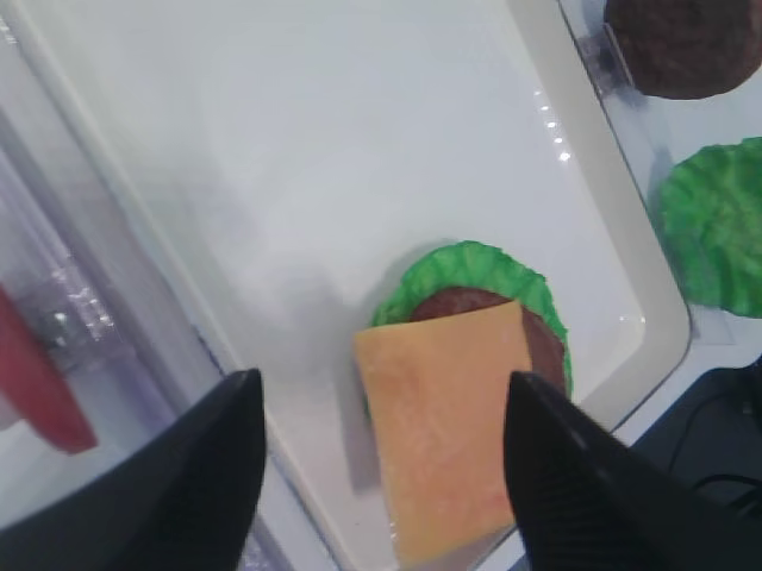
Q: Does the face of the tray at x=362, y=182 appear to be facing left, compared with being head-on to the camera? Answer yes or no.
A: no
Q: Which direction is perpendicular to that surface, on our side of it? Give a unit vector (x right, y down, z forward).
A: x=0.45, y=-0.02, z=-0.89
